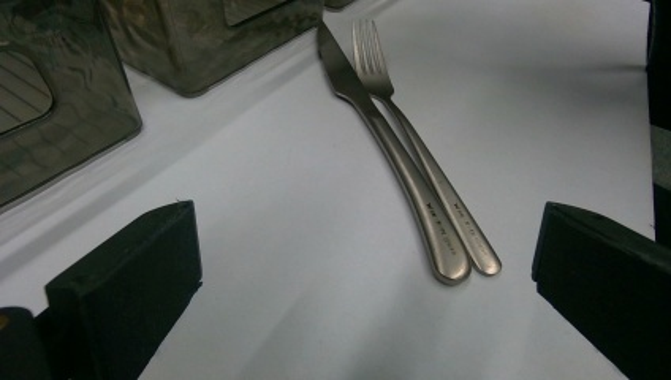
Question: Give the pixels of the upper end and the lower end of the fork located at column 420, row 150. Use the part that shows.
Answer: column 346, row 29 and column 494, row 273

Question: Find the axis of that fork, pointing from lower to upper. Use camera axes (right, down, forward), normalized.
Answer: (-0.27, -0.76, 0.60)

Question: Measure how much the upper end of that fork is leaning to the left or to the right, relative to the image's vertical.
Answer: left by 31 degrees

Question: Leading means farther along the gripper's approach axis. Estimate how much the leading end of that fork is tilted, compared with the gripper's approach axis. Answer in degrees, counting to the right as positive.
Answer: -19

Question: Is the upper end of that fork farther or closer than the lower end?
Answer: farther

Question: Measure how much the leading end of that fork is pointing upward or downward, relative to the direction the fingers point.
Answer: up by 34 degrees

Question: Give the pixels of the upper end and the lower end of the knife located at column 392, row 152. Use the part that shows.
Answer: column 314, row 28 and column 469, row 277

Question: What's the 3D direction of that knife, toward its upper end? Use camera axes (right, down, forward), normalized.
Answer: (-0.33, -0.74, 0.58)

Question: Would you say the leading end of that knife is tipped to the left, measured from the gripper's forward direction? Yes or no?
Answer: yes

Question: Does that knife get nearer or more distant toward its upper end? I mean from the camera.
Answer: more distant

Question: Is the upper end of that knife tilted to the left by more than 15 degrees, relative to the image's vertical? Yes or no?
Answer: yes

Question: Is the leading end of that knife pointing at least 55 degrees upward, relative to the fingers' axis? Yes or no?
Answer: no

